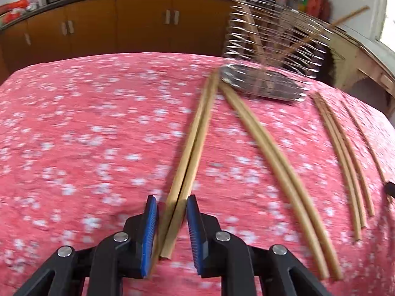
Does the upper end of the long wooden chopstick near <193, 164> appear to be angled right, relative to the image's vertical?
yes
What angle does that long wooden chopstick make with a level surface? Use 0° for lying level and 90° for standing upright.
0 degrees
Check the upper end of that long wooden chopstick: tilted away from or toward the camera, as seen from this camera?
away from the camera
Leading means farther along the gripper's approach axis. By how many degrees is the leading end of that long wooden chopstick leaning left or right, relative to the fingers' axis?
right by 21 degrees
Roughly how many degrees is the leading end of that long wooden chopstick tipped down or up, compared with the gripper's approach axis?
up by 36 degrees
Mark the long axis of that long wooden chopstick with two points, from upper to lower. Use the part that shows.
<217, 69> and <164, 258>
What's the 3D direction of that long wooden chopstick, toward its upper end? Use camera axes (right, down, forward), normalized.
x=0.20, y=-0.72, z=0.67
